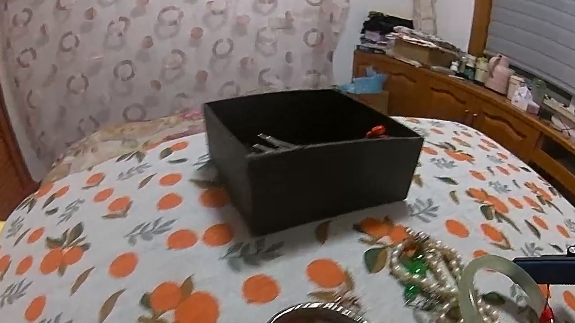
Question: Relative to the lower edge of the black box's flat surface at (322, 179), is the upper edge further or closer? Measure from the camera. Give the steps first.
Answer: Normal (right, down, forward): [0.41, 0.44, -0.80]
Result: Closer.

